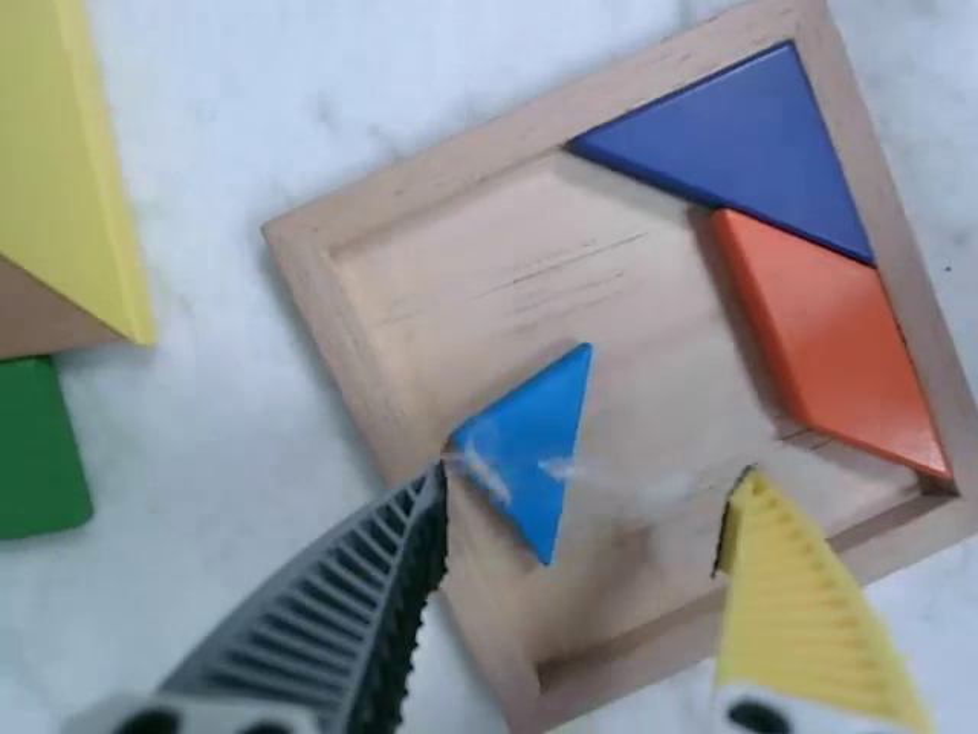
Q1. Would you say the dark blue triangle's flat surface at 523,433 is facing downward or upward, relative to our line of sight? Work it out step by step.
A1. Normal (right, down, forward): [0.08, 0.15, -0.99]
Result: down

